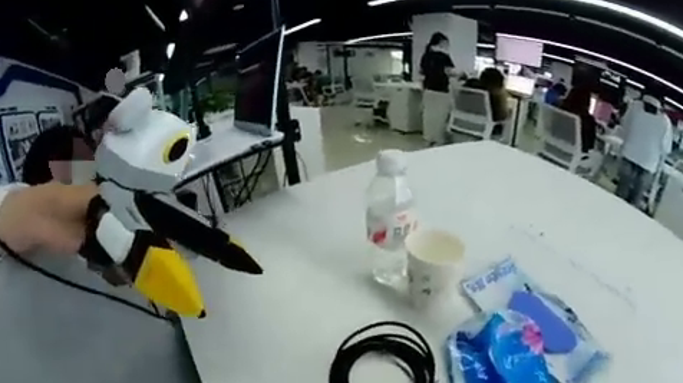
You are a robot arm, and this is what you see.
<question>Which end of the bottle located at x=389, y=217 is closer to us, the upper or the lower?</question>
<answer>The upper end.</answer>
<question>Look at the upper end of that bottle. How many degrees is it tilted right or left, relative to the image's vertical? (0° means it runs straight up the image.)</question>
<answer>Right by 2 degrees.</answer>
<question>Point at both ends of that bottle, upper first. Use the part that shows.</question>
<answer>x=391, y=149 and x=387, y=284</answer>
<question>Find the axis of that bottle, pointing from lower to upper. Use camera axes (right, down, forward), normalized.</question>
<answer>[-0.04, -0.96, -0.26]</answer>
